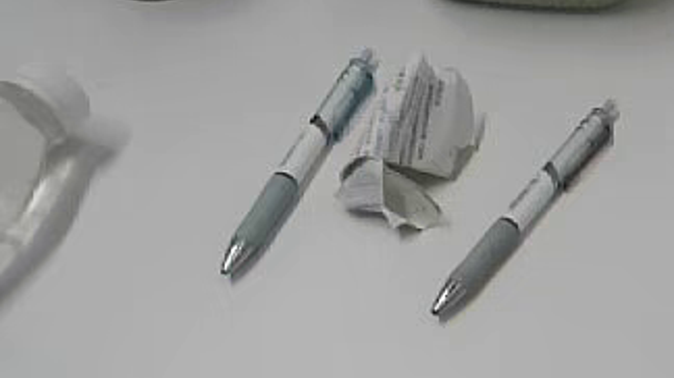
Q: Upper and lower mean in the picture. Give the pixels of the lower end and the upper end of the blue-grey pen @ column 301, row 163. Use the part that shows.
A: column 225, row 275 and column 374, row 53
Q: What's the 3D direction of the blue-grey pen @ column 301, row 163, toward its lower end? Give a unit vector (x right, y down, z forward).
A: [-0.43, 0.70, -0.57]
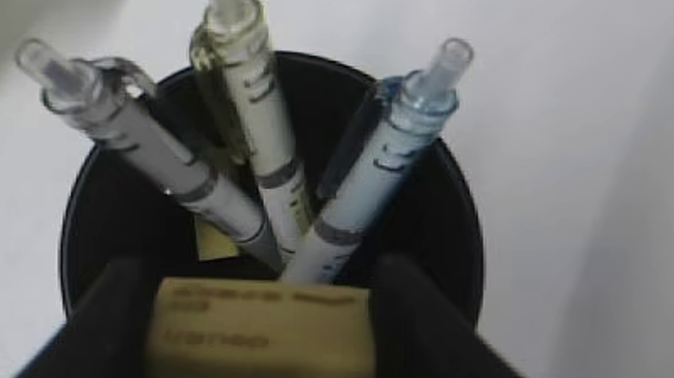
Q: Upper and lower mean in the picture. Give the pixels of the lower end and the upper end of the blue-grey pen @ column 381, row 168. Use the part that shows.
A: column 297, row 290 and column 467, row 43
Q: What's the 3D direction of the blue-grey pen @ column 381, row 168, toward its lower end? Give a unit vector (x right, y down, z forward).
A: [-0.33, 0.53, 0.78]
